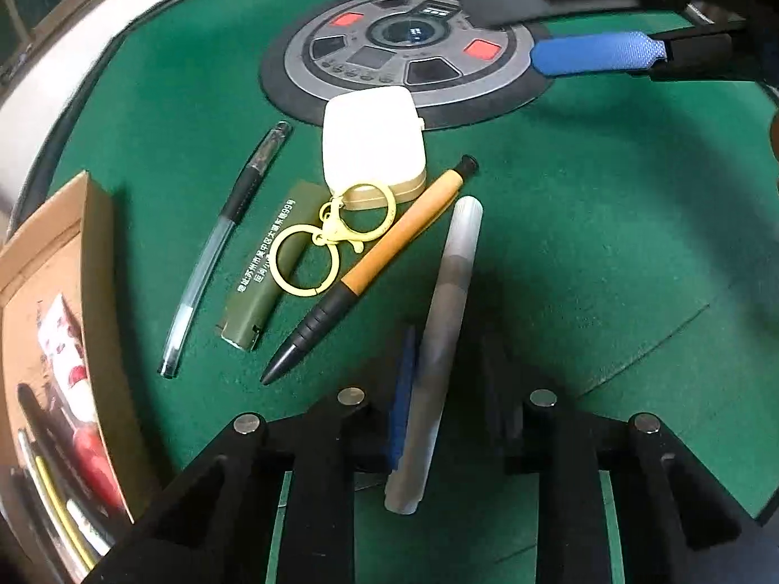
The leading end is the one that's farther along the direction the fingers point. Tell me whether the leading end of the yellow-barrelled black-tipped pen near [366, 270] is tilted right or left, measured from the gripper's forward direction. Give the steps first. Ends: upper [474, 159]; lower [263, 384]
Axis, lower to upper (right, down, forward): x=0.66, y=-0.73, z=0.14
Fingers: x=0.14, y=-0.40, z=0.90
Result: right
